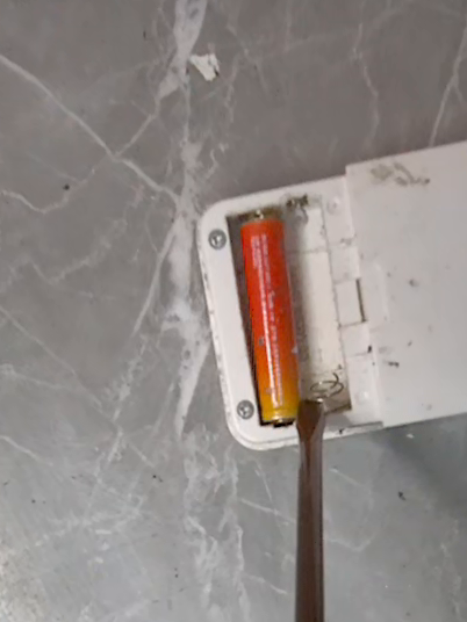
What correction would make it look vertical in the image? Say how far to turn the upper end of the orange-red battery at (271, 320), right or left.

Turn it 7° right

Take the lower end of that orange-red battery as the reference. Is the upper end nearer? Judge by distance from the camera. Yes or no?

No

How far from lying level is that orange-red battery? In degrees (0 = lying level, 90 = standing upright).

3°

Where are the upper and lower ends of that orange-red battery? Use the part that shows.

(258, 209) and (283, 425)

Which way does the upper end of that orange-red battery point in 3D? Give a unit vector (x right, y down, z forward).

(-0.12, -0.97, 0.20)

